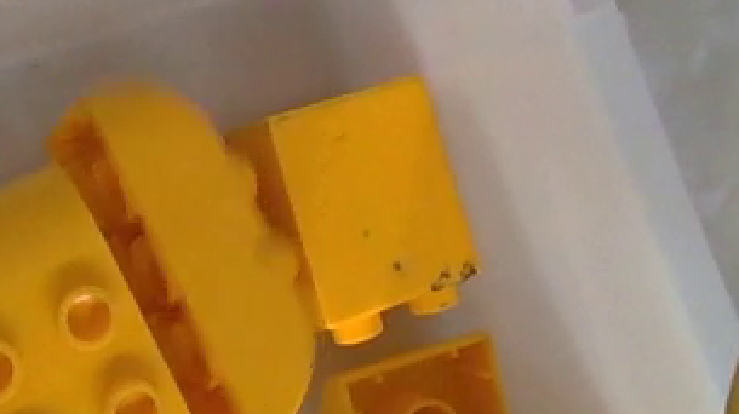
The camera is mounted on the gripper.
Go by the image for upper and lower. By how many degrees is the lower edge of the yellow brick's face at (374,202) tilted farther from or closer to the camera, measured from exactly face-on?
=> 1° closer.
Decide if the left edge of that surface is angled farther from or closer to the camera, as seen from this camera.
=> Closer.
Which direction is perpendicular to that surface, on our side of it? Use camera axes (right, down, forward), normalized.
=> (0.40, -0.01, -0.92)
